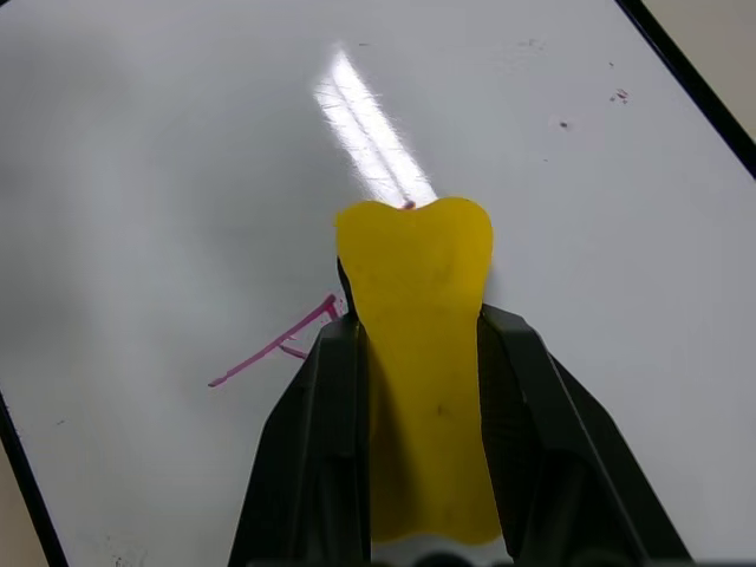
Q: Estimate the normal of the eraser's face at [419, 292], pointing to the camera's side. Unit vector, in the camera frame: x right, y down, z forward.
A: x=0.00, y=-0.17, z=-0.99
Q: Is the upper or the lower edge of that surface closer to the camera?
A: lower
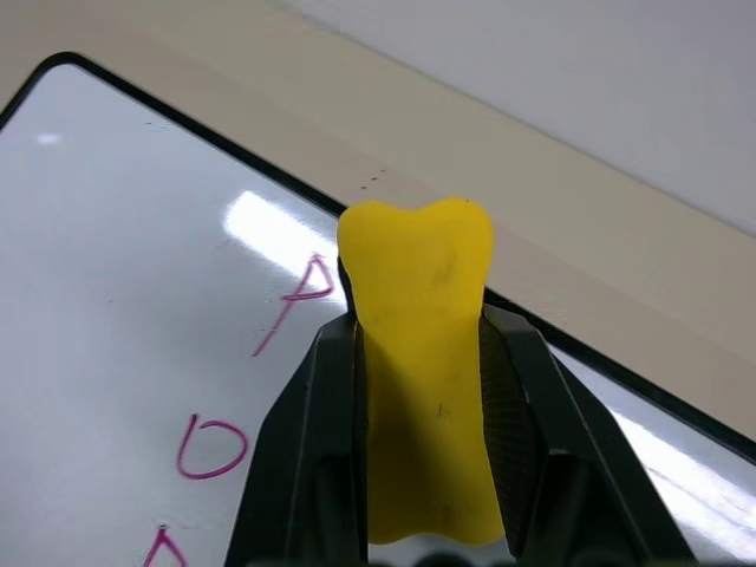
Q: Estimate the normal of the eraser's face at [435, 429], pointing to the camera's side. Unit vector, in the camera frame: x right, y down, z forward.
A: x=0.04, y=-0.02, z=-1.00
